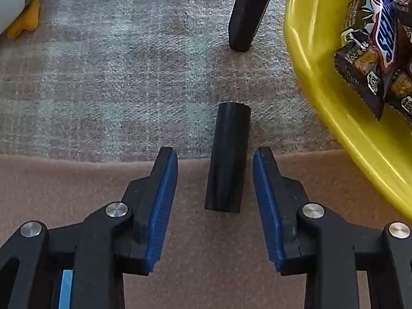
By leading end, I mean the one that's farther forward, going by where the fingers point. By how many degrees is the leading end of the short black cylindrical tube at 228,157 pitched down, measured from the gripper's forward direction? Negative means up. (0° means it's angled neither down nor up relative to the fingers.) -59
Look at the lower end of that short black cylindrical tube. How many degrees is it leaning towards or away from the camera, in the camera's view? towards by 2°
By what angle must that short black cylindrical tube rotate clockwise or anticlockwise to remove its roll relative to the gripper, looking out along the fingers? turn it anticlockwise by 7°
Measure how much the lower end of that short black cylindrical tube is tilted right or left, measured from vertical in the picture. left by 6°
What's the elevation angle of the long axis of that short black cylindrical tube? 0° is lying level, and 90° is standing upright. 3°
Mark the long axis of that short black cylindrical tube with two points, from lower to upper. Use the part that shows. 222,212 and 234,101
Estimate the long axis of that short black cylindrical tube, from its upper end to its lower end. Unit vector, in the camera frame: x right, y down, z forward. [-0.11, 0.99, -0.03]
